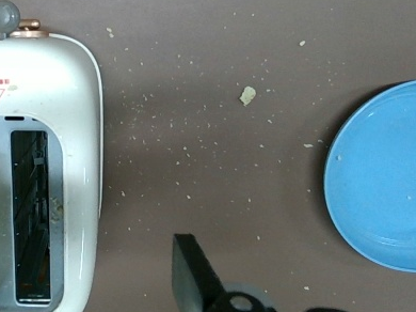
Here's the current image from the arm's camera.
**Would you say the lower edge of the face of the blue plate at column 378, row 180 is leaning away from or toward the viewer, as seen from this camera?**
away from the viewer

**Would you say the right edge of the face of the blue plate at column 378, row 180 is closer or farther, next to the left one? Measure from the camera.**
farther

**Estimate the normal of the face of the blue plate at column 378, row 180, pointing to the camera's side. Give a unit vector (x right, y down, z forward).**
(0.25, 0.28, -0.93)

